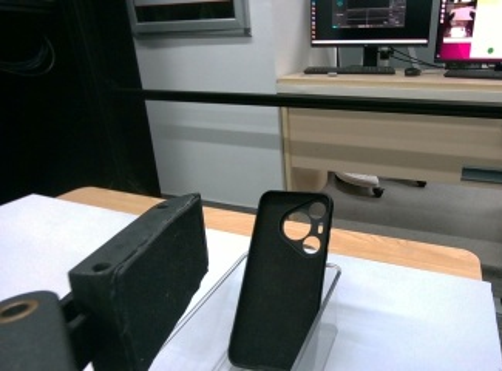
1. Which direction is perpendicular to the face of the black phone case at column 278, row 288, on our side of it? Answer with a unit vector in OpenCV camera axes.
(-0.35, -0.39, -0.85)
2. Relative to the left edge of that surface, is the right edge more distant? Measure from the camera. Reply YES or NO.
NO
